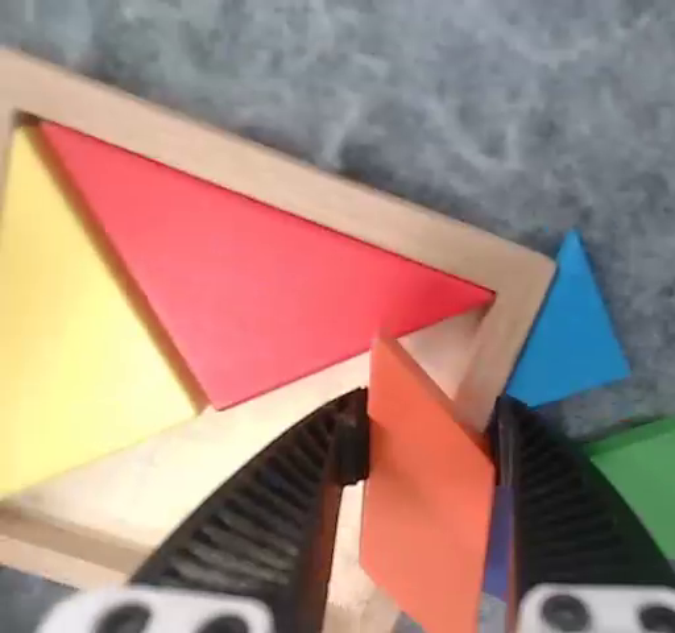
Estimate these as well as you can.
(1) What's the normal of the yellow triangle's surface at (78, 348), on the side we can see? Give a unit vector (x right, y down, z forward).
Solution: x=-0.19, y=0.31, z=-0.93
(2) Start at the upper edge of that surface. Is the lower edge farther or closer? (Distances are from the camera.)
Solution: Farther.
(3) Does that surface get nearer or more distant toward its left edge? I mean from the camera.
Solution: More distant.
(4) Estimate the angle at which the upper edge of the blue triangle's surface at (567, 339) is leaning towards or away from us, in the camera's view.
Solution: Towards us by 21°.
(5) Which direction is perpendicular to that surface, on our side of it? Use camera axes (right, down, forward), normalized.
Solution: x=-0.20, y=0.32, z=-0.92
